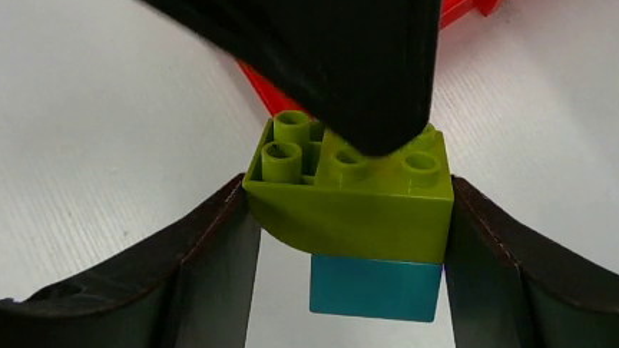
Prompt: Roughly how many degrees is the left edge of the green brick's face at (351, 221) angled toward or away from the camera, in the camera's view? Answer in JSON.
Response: {"direction": "away", "degrees": 4}

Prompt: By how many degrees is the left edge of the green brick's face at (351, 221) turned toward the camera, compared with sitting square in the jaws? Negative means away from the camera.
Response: -2

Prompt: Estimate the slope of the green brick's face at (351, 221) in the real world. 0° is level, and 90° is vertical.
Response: 41 deg

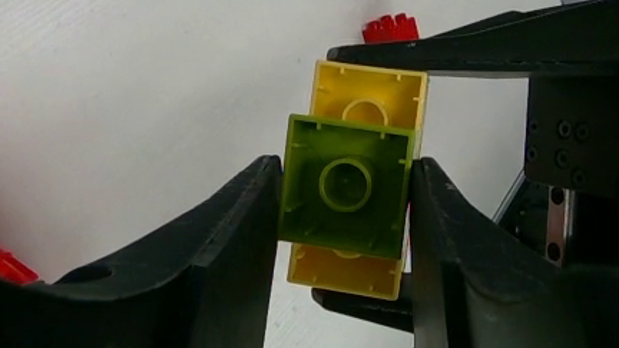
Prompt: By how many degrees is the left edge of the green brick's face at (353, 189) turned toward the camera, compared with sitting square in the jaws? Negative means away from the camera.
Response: -3

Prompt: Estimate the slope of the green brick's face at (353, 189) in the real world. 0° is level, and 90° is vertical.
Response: 49 deg

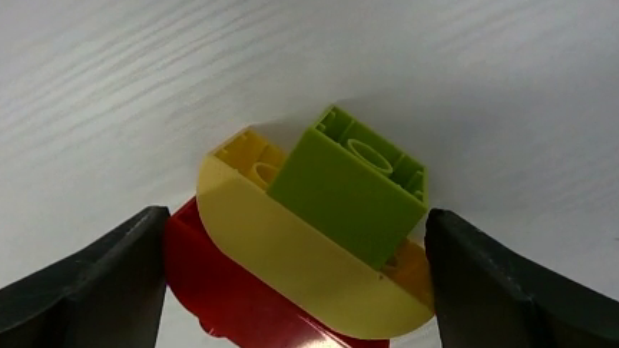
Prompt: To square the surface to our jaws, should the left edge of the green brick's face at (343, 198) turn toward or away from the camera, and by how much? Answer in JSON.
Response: {"turn": "toward", "degrees": 9}

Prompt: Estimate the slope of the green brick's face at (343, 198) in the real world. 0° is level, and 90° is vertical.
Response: 3 deg

